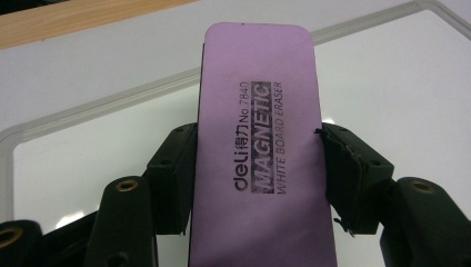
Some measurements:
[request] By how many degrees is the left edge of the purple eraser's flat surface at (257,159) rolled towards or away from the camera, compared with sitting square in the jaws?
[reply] Towards by 2°.
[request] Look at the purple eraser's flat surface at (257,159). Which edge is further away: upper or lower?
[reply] Upper.
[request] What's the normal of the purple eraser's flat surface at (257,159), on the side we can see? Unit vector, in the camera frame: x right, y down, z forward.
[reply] x=0.03, y=-0.33, z=-0.94
